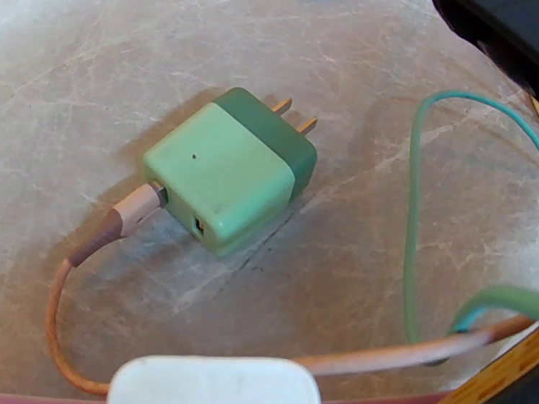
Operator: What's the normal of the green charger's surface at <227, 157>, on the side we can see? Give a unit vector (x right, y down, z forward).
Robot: x=0.13, y=-0.44, z=-0.89
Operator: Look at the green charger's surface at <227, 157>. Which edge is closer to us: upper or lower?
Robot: Lower
